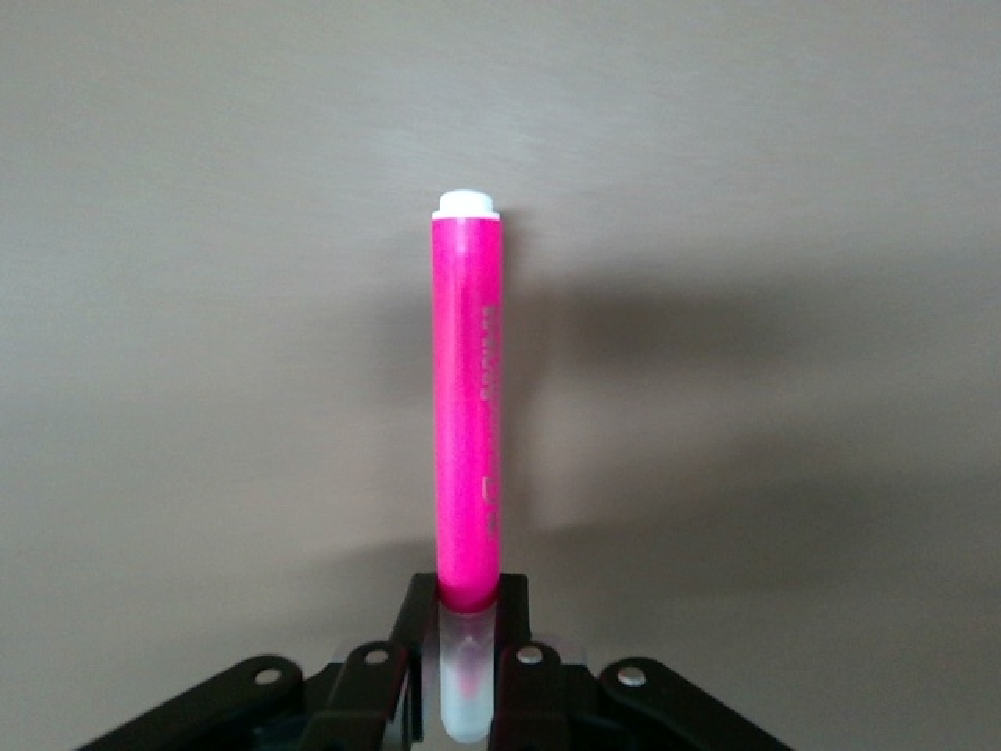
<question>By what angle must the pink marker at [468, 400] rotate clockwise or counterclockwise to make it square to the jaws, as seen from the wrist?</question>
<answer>turn it CCW by 1 degree</answer>
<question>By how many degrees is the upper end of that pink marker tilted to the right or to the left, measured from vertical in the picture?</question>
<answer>0 degrees</answer>
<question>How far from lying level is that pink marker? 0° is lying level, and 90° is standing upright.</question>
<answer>3 degrees</answer>
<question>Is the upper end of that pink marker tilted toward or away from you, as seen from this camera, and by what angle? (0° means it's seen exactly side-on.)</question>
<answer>toward by 14 degrees</answer>
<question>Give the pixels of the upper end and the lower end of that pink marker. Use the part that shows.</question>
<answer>[467, 191] and [470, 612]</answer>
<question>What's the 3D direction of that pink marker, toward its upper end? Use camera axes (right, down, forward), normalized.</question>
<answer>(0.00, -0.98, -0.18)</answer>
